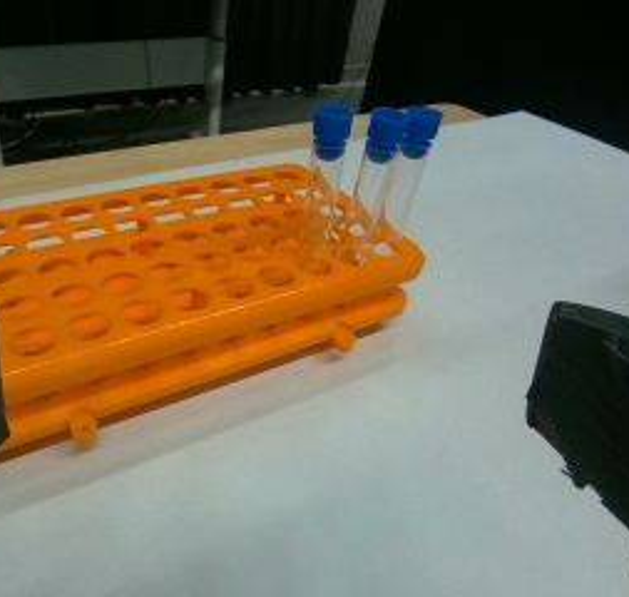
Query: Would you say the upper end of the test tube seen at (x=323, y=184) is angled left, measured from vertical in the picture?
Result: No
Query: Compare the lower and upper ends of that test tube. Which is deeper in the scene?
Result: The lower end
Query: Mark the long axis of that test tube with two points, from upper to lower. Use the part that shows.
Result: (x=335, y=103) and (x=312, y=261)
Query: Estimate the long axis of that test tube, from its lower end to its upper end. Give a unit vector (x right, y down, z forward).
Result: [0.12, -0.76, -0.64]
